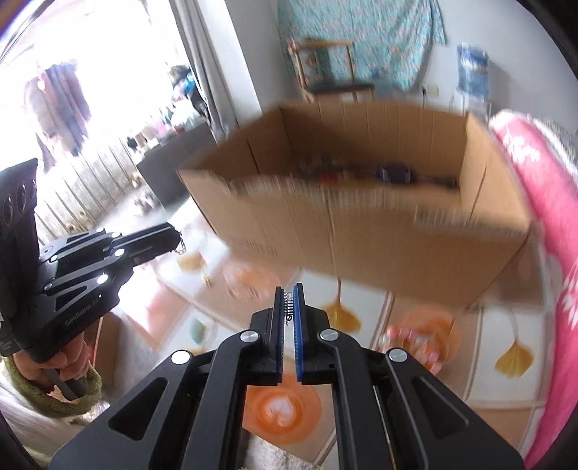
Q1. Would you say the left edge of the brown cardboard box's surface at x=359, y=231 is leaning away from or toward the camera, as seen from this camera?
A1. away

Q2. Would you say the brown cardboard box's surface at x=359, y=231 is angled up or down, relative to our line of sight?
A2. down

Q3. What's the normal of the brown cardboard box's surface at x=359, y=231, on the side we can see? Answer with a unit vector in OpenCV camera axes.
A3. x=-0.44, y=0.74, z=-0.51

